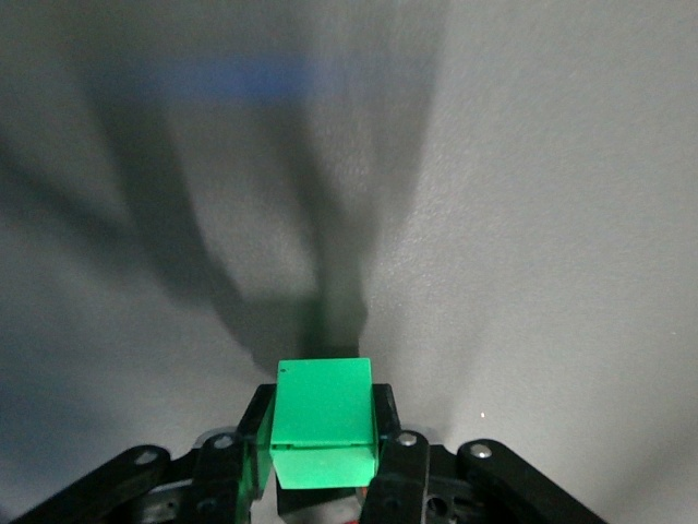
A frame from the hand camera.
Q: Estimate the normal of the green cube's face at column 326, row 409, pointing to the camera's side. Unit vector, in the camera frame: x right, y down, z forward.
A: [0.00, -0.78, -0.62]
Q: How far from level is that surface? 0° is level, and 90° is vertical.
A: 89 degrees
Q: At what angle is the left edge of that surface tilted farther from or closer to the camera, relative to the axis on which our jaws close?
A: closer by 1 degree
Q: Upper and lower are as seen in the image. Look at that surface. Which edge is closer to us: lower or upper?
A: lower
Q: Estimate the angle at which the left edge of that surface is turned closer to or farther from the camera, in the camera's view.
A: farther by 2 degrees
